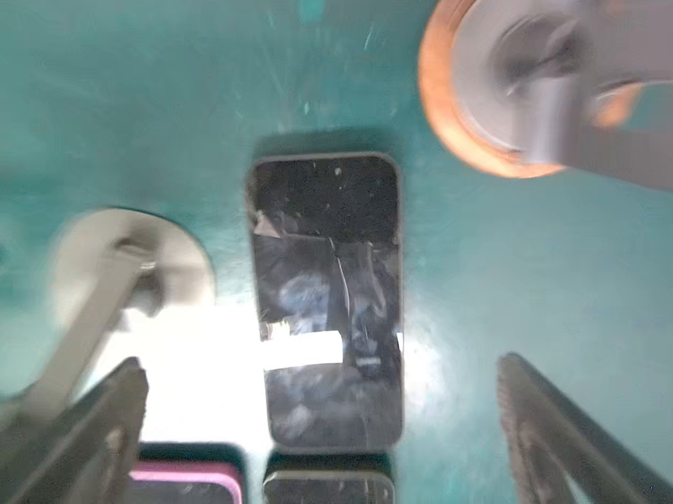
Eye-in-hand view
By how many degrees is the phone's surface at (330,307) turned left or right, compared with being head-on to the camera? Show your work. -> Normal (right, down, forward): x=0.00, y=0.37, z=-0.93
Result: 1 degree left
